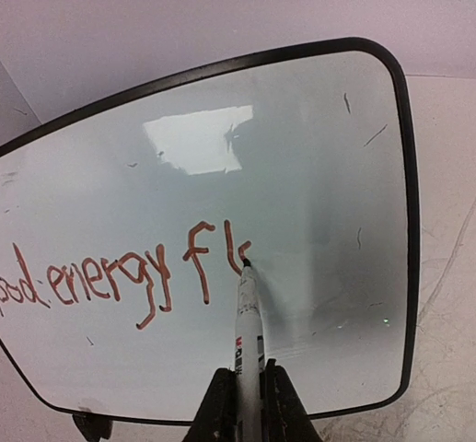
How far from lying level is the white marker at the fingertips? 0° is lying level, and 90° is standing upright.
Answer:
32°
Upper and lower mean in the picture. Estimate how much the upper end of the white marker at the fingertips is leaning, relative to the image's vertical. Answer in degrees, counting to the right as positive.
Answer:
-1
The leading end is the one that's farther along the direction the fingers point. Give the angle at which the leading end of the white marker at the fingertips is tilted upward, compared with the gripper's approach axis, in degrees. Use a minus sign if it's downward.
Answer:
-7
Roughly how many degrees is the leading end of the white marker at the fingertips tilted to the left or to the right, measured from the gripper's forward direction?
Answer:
to the left by 1°
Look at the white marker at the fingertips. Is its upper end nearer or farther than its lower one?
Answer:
farther
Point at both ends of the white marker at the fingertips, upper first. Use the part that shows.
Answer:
247,259 and 250,441
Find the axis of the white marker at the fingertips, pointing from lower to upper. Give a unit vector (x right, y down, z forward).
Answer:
x=0.02, y=-0.32, z=0.95
